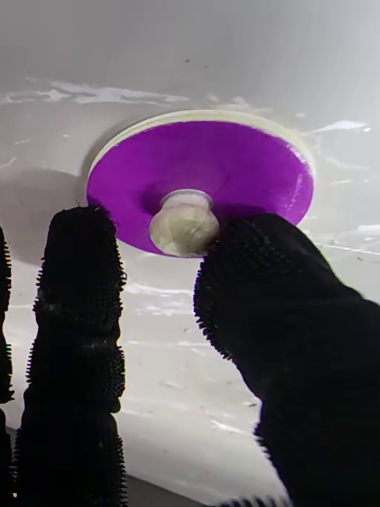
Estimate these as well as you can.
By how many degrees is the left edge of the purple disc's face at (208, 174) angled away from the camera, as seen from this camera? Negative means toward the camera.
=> 2
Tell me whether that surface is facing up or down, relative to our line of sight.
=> down
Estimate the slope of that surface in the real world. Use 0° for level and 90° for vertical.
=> 3 degrees
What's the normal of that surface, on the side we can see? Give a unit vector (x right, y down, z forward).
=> (-0.07, 0.77, -0.63)
